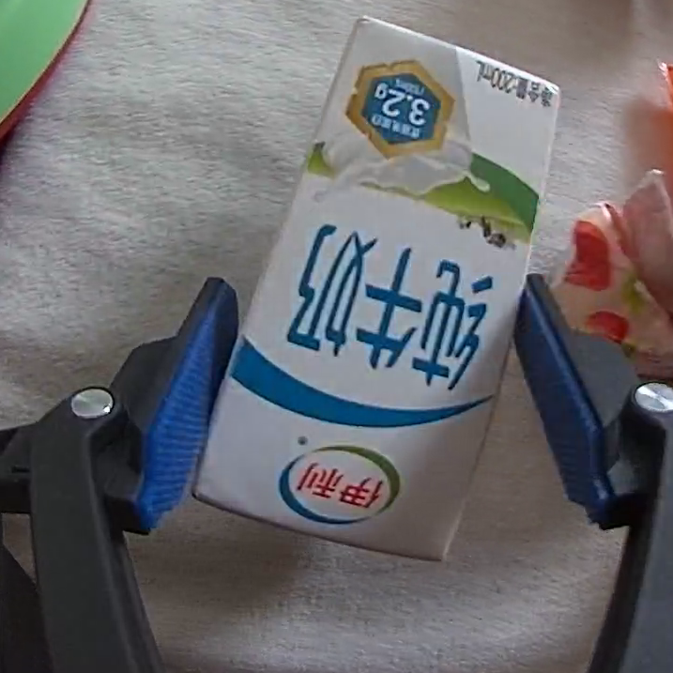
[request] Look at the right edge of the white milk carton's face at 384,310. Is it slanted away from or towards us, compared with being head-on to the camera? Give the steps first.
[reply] Normal (right, down, forward): (0.08, -0.08, -0.99)
Result: Away
